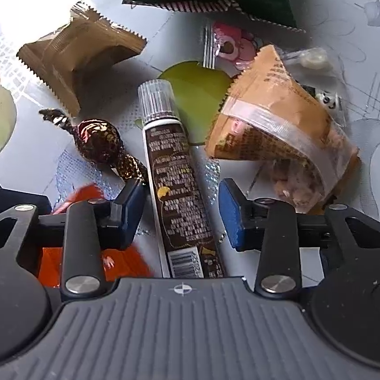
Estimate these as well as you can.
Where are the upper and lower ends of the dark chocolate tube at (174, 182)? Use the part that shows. (152, 80) and (197, 283)
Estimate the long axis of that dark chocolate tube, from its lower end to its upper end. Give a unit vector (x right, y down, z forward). [-0.22, -0.97, 0.11]
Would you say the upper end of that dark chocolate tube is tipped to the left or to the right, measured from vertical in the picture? To the left
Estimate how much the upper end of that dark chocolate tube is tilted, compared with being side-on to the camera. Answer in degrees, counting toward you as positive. -9
